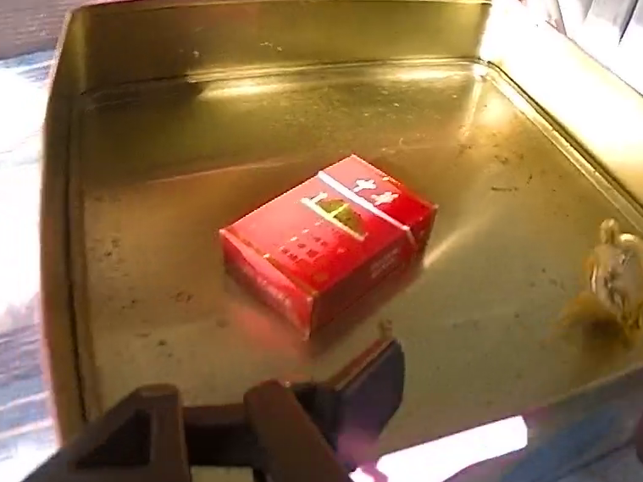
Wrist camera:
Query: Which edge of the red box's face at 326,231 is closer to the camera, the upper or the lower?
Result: The lower edge
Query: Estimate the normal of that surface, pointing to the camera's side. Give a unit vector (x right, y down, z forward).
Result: (0.05, -0.73, -0.68)
